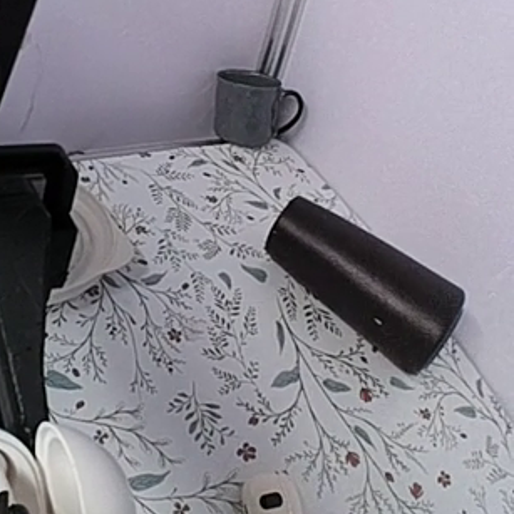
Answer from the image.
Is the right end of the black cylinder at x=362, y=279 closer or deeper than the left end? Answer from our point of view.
closer
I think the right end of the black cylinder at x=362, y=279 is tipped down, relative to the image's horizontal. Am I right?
yep
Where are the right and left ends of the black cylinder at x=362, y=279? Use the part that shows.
x=445, y=344 and x=278, y=218
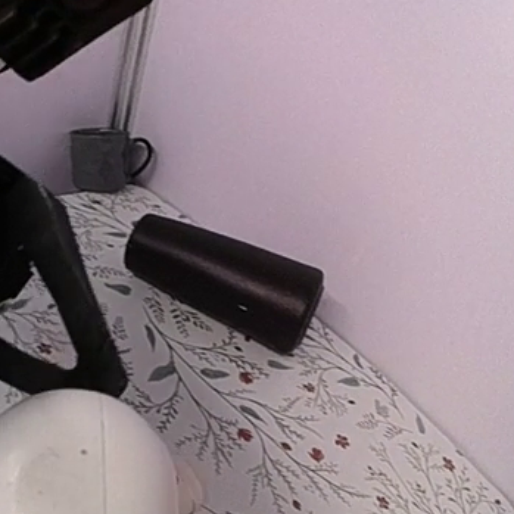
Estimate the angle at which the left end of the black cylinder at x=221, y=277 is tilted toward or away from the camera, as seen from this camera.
away from the camera by 14°
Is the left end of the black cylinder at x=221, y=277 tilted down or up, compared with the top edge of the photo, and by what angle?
up by 24°
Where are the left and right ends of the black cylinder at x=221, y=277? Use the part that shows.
x=130, y=239 and x=311, y=319
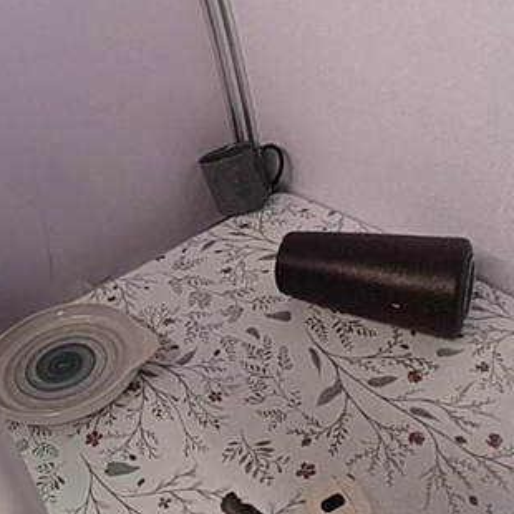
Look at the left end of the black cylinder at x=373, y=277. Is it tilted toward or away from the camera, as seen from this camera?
away from the camera
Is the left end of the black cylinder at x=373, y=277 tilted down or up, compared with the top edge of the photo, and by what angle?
up by 9°
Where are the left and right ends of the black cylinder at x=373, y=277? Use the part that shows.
x=276, y=262 and x=471, y=293
